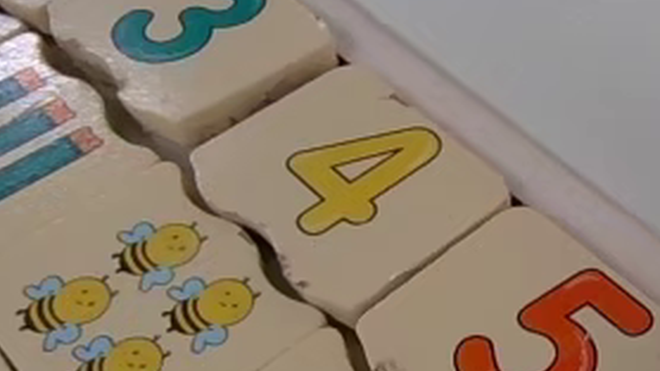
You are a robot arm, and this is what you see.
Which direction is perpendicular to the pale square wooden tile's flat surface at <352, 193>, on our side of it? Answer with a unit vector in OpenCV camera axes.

(-0.22, -0.67, -0.71)

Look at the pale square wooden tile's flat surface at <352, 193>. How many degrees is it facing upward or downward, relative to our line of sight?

43 degrees upward

